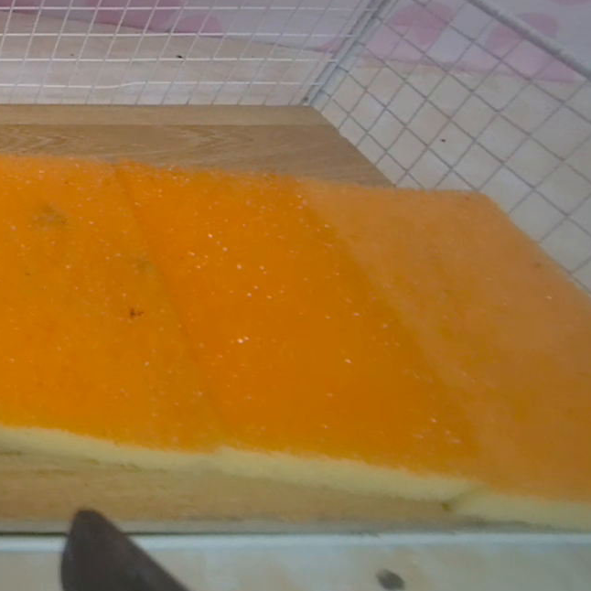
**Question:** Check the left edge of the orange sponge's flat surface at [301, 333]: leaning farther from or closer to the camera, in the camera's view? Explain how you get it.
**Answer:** Normal (right, down, forward): (0.48, -0.63, -0.61)
Result: closer to the camera

